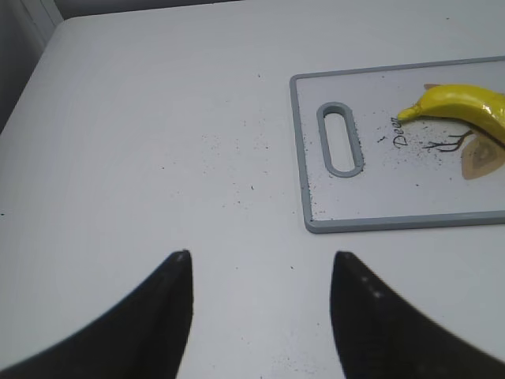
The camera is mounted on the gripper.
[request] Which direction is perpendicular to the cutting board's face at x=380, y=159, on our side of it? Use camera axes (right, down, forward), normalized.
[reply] [-0.10, -0.57, -0.81]
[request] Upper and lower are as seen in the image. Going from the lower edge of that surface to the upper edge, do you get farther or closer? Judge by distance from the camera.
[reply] farther
